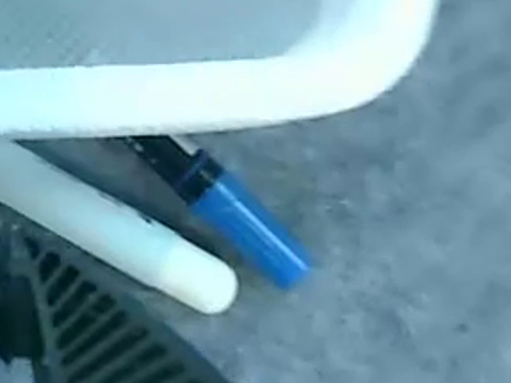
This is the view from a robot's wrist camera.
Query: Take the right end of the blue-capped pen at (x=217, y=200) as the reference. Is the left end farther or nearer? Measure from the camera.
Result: nearer
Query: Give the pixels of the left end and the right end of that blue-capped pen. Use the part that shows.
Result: (x=137, y=128) and (x=304, y=278)
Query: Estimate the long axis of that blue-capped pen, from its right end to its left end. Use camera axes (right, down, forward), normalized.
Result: (-0.70, -0.64, -0.32)
